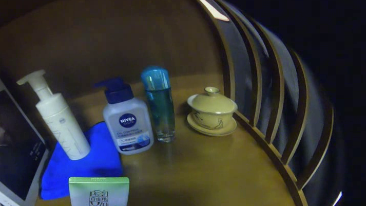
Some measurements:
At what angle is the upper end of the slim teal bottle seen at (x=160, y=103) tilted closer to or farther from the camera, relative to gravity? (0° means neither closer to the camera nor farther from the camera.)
1° closer
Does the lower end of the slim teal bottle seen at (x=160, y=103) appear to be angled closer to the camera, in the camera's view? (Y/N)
N
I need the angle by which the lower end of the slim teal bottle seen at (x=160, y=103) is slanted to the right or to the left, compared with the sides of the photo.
11° right
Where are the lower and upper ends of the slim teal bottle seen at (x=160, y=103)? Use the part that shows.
(x=166, y=142) and (x=151, y=66)
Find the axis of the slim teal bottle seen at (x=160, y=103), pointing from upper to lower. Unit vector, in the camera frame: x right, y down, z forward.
(0.03, 0.89, 0.46)
